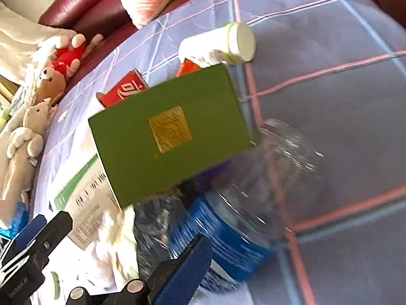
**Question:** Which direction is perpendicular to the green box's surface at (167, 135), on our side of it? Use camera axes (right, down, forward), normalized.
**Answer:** (0.11, -0.04, -0.99)

